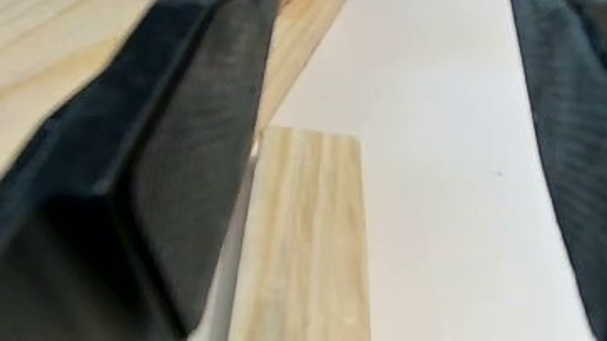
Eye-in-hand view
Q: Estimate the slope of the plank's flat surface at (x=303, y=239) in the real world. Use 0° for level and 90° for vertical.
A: 2 degrees
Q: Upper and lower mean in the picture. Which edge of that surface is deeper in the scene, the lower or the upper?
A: the upper edge
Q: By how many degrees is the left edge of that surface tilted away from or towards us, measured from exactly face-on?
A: towards us by 3 degrees
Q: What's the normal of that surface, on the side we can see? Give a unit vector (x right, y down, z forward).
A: (0.05, -0.63, -0.78)
